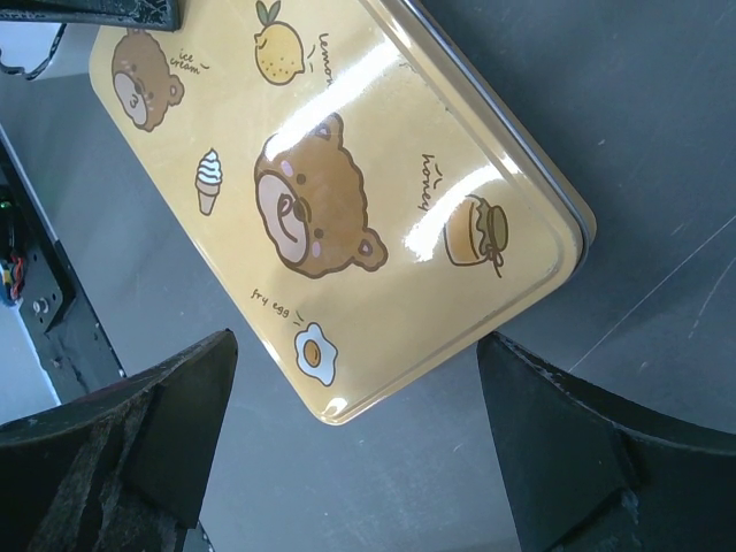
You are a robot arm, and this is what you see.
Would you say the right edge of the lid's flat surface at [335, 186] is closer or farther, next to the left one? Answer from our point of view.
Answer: Closer
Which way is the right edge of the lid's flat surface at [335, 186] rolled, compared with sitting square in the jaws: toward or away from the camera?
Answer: Toward
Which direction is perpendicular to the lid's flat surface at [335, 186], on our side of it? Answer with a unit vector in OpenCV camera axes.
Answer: x=-0.50, y=0.21, z=-0.84
